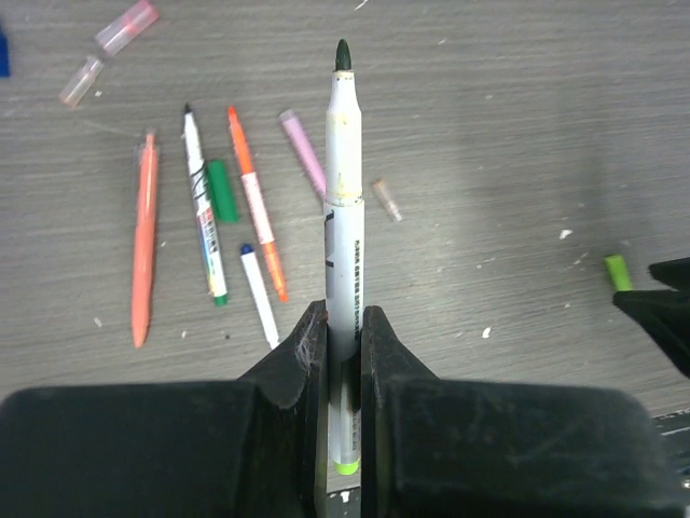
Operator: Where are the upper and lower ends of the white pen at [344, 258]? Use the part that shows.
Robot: [344, 40] and [344, 474]
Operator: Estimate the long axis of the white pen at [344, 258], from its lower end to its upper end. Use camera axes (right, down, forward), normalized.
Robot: x=0.00, y=-0.92, z=-0.40
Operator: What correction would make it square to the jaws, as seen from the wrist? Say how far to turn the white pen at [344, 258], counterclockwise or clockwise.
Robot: turn it clockwise by 1 degree
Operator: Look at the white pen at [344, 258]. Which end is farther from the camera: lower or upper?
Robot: the lower end
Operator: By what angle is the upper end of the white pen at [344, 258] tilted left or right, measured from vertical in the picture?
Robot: 0 degrees
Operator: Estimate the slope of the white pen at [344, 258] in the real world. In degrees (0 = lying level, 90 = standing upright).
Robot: 14 degrees
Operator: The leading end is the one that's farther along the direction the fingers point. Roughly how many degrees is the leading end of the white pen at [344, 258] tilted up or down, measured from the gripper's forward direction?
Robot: up by 63 degrees
